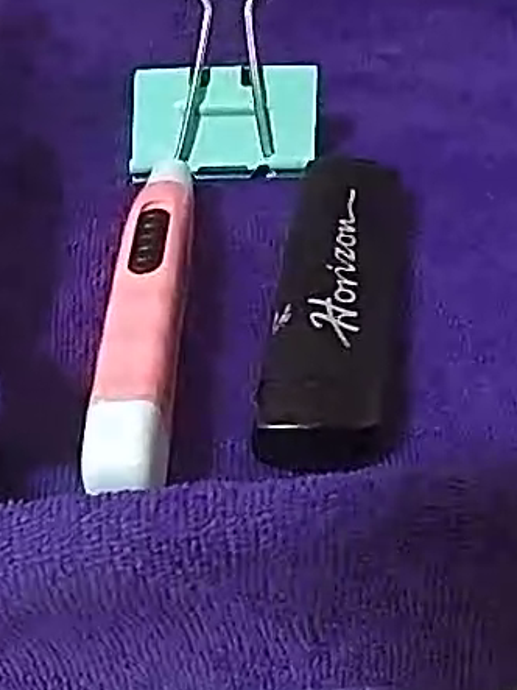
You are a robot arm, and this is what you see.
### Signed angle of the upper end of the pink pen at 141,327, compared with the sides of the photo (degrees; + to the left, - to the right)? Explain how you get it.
Ends: upper 169,160; lower 119,496
Result: -8

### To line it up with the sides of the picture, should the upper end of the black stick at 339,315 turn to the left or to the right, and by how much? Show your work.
Ends: upper 356,160; lower 323,471
Result: turn it to the left by 6°

